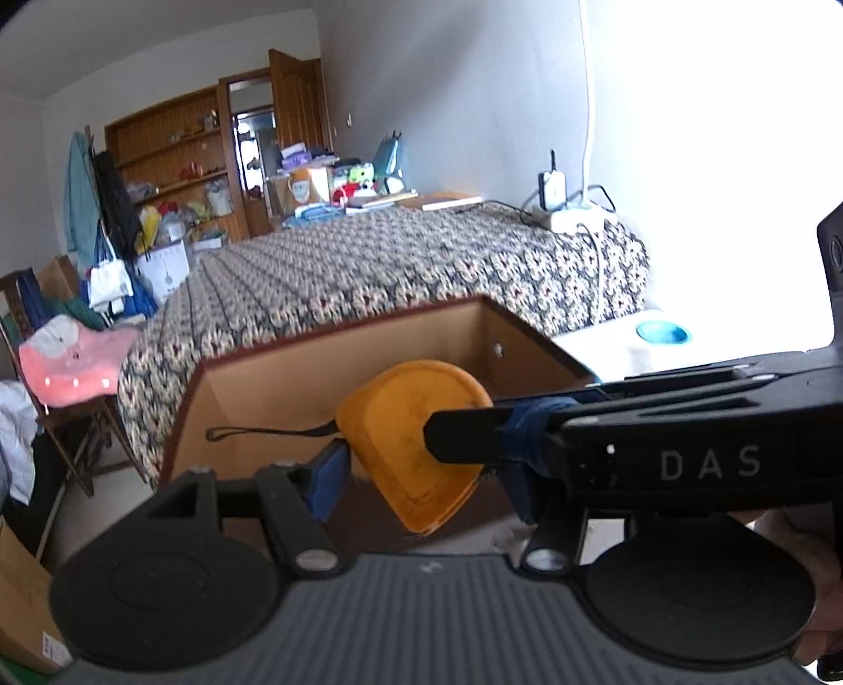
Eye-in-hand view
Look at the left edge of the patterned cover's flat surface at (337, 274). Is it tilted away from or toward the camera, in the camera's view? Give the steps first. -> Normal (right, down, forward): x=-0.12, y=-0.88, z=-0.45
Result: Away
